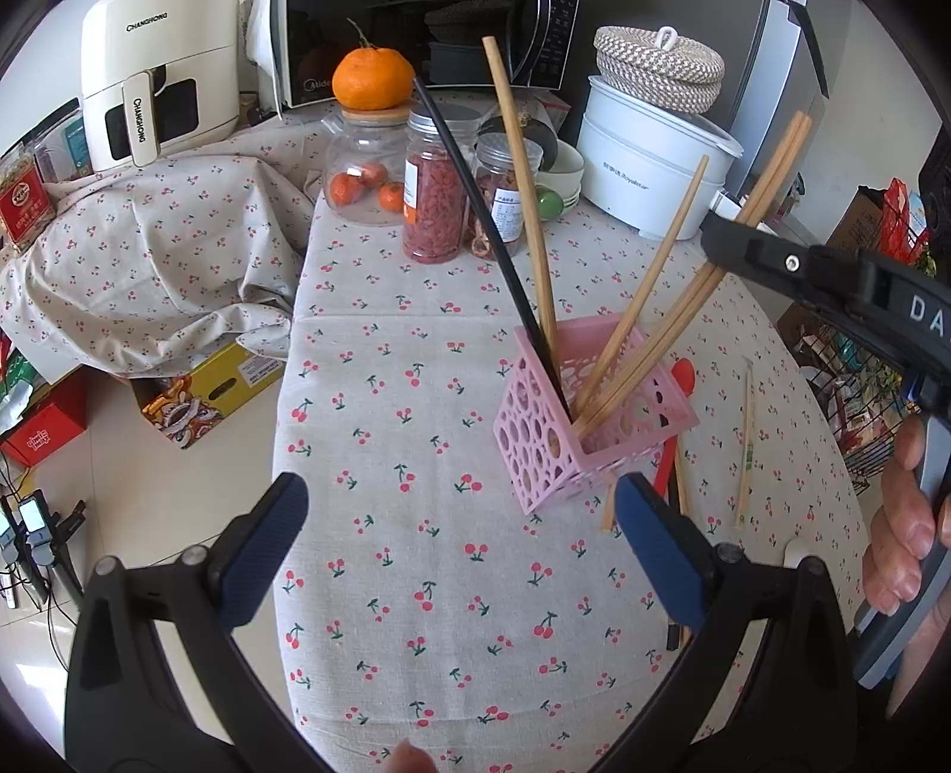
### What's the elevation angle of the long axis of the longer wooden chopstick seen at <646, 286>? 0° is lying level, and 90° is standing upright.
50 deg

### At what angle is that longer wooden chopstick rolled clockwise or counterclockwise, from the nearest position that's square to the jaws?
26 deg CW

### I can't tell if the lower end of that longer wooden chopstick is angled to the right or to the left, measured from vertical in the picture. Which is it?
Left

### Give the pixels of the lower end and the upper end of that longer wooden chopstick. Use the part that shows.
<573, 413> and <706, 154>

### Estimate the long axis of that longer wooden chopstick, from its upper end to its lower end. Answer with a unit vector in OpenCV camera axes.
x=-0.46, y=0.83, z=0.31

